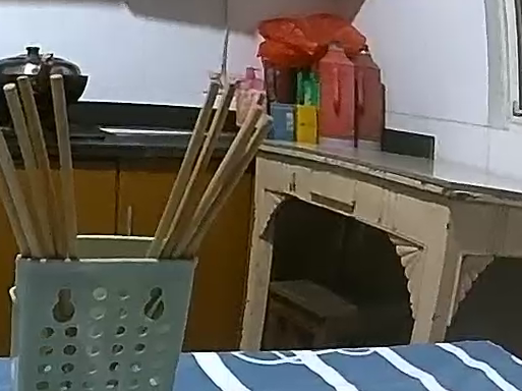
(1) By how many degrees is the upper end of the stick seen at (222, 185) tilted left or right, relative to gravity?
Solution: 26 degrees right
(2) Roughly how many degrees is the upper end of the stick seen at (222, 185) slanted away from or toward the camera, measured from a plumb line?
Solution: 12 degrees toward
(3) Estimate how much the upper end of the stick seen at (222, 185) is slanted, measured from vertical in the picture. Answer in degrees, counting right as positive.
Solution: 30
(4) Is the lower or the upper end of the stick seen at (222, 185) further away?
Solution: Lower
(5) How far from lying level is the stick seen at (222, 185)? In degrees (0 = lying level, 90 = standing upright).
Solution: 62 degrees
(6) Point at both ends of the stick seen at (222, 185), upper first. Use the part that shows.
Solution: (263, 112) and (179, 257)
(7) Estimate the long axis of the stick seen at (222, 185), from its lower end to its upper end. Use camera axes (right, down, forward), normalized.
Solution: (0.53, -0.81, -0.25)
